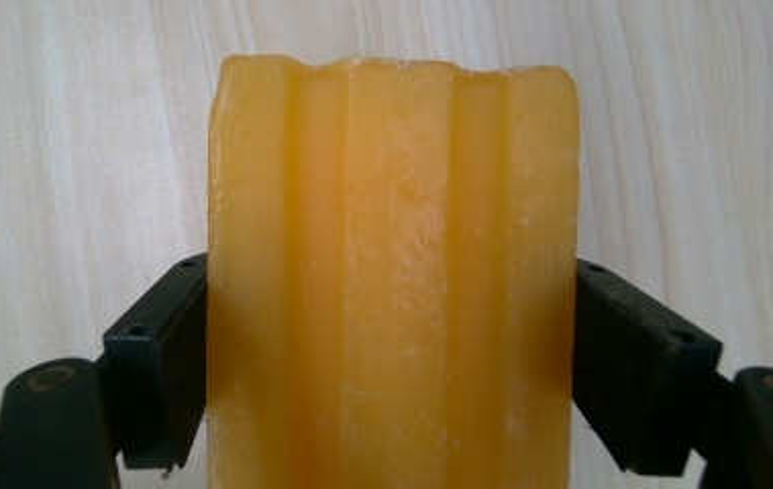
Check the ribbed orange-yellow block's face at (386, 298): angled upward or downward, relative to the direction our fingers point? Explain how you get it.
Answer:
Normal (right, down, forward): [0.09, 0.01, -1.00]
Fingers: [-0.10, -0.31, 0.95]
Result: Up
